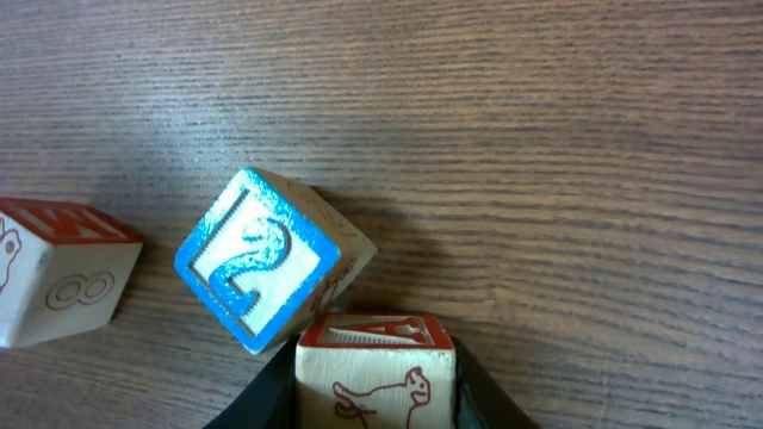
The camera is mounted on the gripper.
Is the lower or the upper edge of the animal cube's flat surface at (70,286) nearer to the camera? The upper edge.
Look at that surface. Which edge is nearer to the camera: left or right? The left edge.
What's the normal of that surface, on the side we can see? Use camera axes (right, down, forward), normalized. (0.88, 0.41, -0.23)
